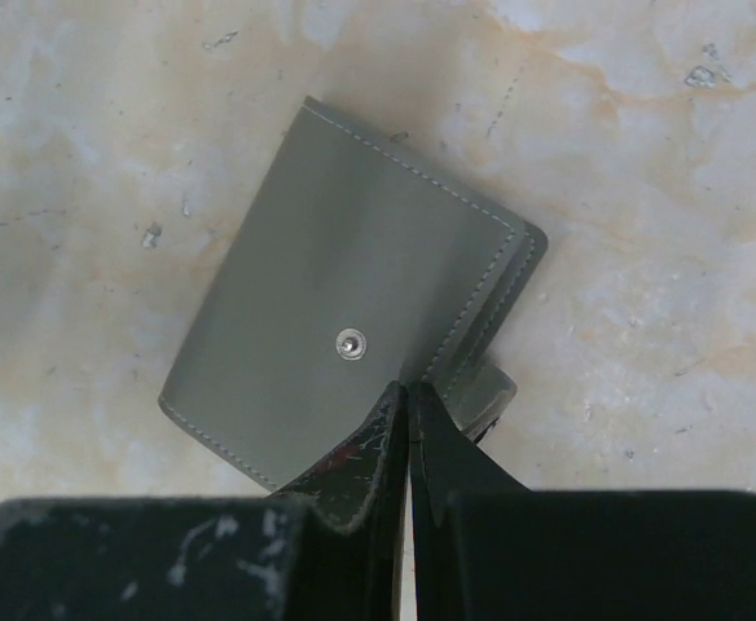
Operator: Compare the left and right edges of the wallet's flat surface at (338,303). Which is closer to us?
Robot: Right
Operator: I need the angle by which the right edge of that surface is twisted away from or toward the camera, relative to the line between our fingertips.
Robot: Toward by 15°
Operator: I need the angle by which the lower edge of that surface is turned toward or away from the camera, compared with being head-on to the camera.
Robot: Away by 2°
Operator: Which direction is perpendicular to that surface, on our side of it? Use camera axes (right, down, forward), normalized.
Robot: x=-0.32, y=0.04, z=-0.95
